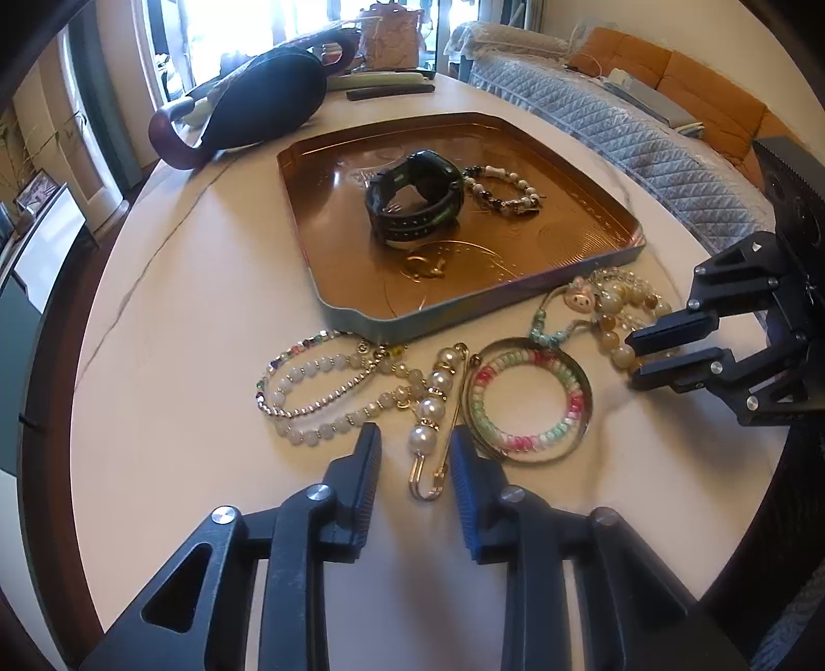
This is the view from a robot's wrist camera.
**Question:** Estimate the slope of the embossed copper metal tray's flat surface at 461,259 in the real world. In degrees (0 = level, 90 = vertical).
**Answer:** 0°

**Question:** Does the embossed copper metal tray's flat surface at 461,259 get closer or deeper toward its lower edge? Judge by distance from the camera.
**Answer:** closer

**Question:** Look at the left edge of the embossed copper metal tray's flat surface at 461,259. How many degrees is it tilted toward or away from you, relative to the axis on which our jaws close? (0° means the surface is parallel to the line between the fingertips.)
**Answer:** 0°

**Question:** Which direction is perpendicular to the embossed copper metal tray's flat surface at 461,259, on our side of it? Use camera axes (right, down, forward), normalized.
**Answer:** (0.02, -0.54, -0.84)

